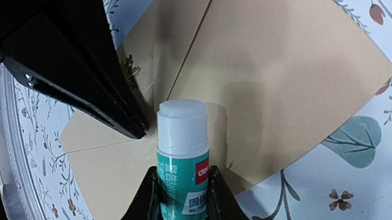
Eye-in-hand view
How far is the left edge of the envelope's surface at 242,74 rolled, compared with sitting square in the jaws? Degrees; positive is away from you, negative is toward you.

35

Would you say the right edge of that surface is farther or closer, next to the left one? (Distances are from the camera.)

closer

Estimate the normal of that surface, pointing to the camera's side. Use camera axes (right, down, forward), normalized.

[-0.52, 0.09, -0.85]

